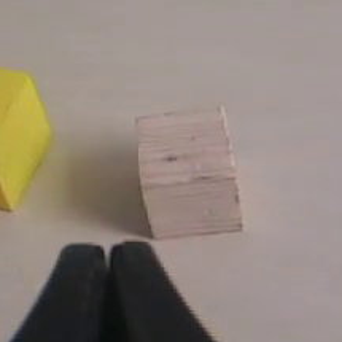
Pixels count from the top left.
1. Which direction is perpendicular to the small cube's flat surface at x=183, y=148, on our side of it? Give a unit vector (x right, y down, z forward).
[-0.13, -0.58, -0.80]
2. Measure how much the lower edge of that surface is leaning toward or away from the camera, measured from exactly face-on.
37 deg toward
